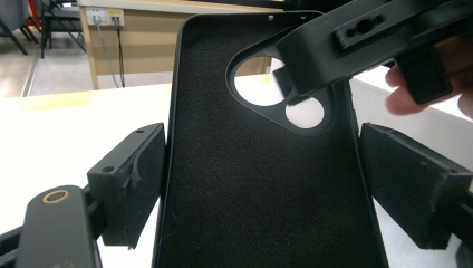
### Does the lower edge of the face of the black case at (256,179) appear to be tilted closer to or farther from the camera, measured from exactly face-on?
closer

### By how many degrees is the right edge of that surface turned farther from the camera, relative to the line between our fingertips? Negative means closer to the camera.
0

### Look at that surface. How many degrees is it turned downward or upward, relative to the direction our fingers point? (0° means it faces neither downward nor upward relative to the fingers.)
up by 43 deg

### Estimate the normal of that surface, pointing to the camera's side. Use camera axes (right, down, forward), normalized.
x=0.00, y=-0.41, z=-0.91

